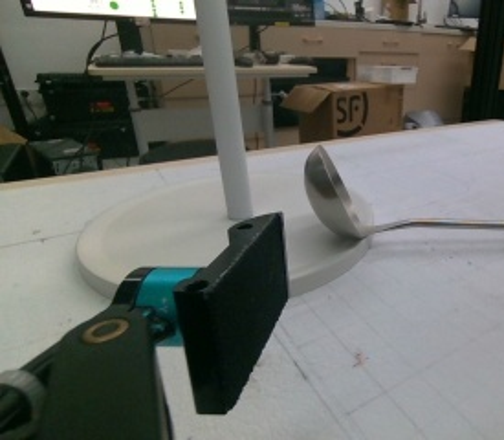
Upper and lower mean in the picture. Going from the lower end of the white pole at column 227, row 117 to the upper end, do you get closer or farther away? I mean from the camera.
closer
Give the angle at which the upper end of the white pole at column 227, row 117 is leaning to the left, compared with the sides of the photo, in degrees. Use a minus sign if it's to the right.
8
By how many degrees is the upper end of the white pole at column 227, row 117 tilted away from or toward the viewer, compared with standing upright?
away by 1°
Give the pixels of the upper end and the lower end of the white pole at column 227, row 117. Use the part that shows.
column 211, row 0 and column 240, row 220
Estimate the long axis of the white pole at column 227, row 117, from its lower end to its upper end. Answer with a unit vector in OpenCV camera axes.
[-0.11, -0.91, -0.41]
